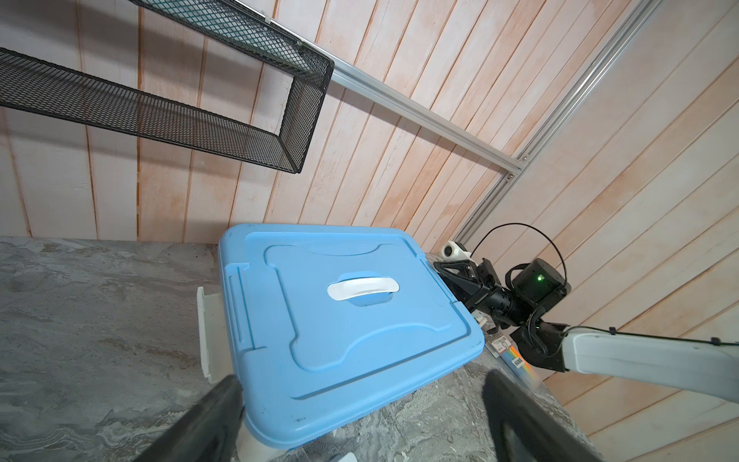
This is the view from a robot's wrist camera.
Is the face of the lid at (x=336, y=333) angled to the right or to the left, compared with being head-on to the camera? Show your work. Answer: Normal (right, down, forward): x=0.43, y=-0.75, z=-0.51
Result: Right
